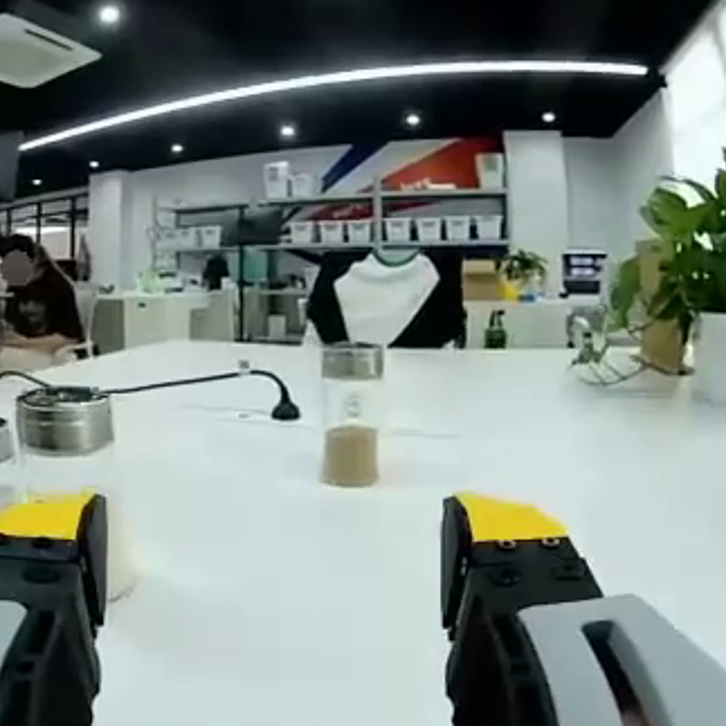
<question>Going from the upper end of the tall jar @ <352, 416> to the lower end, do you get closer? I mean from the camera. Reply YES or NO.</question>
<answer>NO</answer>
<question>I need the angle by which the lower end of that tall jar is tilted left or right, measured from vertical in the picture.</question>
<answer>2 degrees left.</answer>
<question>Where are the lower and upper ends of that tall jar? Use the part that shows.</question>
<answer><348, 486> and <354, 345></answer>
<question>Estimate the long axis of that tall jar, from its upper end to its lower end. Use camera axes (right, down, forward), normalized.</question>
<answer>(-0.02, 0.98, 0.19)</answer>
